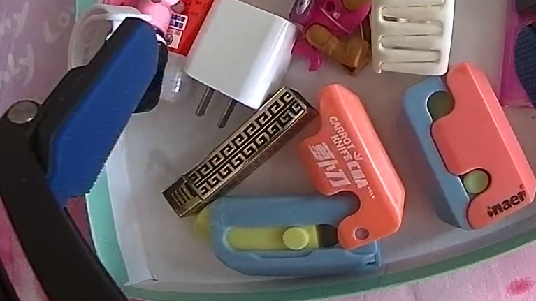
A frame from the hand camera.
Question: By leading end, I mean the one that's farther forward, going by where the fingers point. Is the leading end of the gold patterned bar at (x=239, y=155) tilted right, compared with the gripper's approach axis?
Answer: yes

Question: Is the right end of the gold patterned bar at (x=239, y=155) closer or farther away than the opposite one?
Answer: closer

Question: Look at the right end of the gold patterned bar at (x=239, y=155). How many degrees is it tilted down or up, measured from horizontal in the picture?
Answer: up by 39°

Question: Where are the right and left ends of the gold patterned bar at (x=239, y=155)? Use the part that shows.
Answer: (x=305, y=98) and (x=171, y=208)

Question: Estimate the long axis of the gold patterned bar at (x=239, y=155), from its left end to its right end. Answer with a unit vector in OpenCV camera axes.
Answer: x=0.73, y=-0.65, z=-0.22

